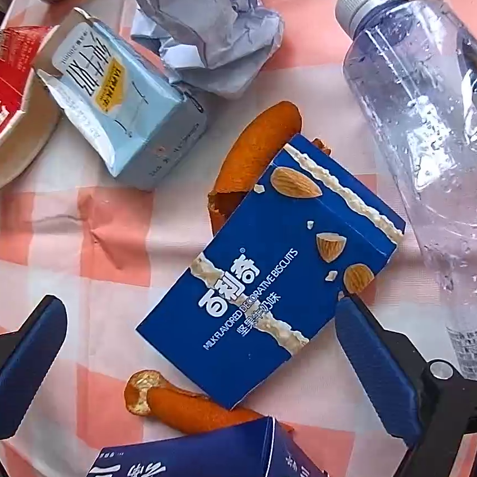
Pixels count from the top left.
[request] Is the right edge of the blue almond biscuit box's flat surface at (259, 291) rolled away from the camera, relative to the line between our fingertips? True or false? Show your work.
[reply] Normal (right, down, forward): (-0.22, 0.14, -0.96)
Line between the fingertips: (0.99, 0.00, 0.11)
Result: false
